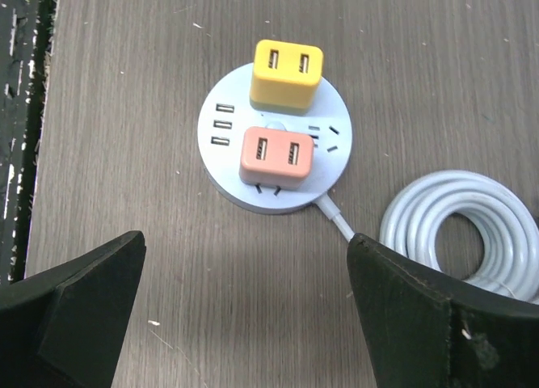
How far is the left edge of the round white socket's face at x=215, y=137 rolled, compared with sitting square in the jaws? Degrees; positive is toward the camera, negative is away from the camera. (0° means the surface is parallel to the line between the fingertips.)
2
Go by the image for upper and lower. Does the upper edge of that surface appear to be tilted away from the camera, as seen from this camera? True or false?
true
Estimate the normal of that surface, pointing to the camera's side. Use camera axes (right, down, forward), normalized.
[0.09, -0.16, -0.98]
